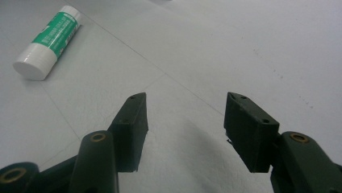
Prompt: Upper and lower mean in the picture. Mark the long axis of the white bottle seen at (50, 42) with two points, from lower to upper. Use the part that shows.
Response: (25, 77) and (75, 8)

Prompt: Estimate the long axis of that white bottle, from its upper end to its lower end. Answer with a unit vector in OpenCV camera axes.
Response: x=-0.09, y=0.82, z=-0.56

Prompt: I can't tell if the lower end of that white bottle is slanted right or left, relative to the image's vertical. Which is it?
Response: Left.

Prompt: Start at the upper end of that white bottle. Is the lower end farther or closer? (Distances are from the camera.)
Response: Closer.

